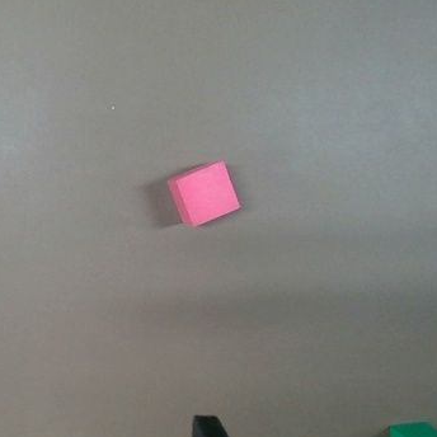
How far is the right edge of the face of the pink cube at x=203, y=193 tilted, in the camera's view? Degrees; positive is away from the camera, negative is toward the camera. 13
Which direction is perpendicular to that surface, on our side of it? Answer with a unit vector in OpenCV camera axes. (0.24, 0.07, -0.97)
